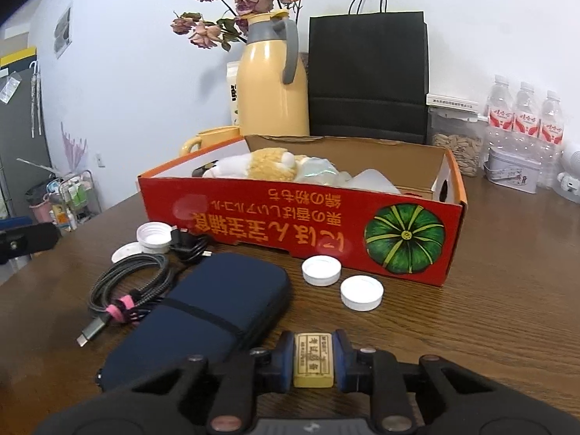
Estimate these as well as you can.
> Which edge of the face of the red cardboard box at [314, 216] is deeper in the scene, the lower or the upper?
lower
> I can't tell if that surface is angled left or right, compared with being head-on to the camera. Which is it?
left
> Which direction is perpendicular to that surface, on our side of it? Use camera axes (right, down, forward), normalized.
(-0.43, 0.44, -0.79)
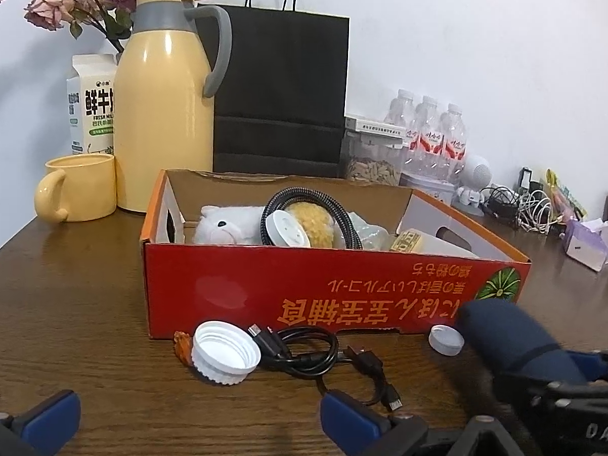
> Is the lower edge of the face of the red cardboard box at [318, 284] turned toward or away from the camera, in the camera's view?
away
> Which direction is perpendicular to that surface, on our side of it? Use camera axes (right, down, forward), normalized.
(0.27, 0.39, -0.88)
